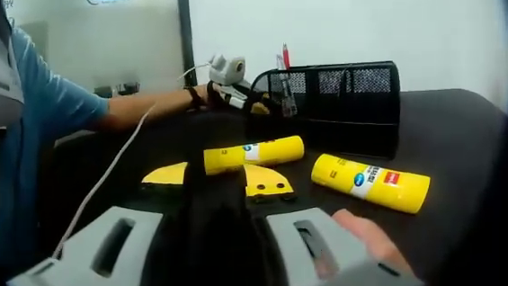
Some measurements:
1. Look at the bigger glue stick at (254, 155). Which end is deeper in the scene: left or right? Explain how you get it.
Ends: right (303, 145); left (204, 160)
Axis, left to right (right, down, forward): (0.97, -0.13, 0.19)
Result: Right
